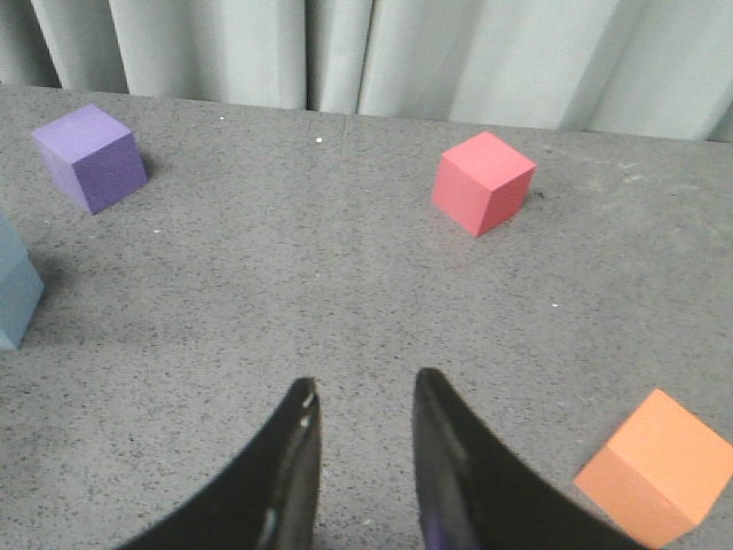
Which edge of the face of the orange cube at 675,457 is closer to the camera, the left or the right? Left.
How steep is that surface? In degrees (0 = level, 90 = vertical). 0 degrees.
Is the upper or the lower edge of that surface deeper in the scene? Upper.
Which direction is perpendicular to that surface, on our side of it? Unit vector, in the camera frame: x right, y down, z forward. (0.08, -0.62, -0.78)
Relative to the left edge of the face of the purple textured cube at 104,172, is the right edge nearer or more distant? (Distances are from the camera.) More distant.
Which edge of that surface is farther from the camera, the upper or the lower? Lower.
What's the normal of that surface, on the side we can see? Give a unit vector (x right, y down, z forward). (0.79, 0.51, -0.34)
